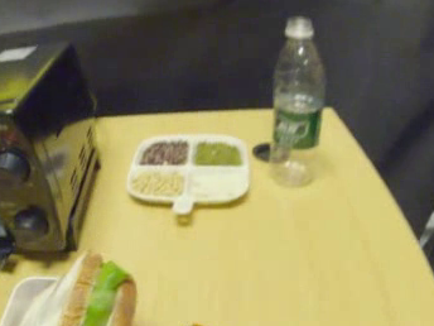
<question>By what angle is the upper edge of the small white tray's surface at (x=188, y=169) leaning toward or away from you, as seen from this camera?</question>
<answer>53° away from me.</answer>
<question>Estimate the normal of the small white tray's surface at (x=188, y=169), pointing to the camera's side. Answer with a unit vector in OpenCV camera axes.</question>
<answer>x=0.01, y=-0.81, z=-0.59</answer>
